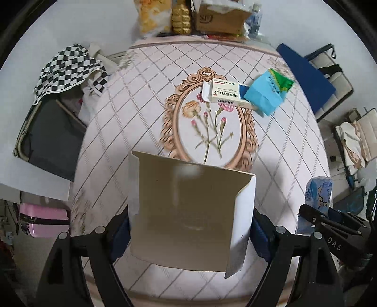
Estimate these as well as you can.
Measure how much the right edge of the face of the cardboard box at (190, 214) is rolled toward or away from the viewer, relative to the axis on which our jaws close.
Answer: toward the viewer by 4 degrees
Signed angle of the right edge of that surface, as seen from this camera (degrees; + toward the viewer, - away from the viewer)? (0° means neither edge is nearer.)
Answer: 3
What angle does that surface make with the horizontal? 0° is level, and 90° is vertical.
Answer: 14 degrees
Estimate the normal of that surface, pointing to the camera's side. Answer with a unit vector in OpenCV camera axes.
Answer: x=-0.07, y=-0.11, z=-0.99
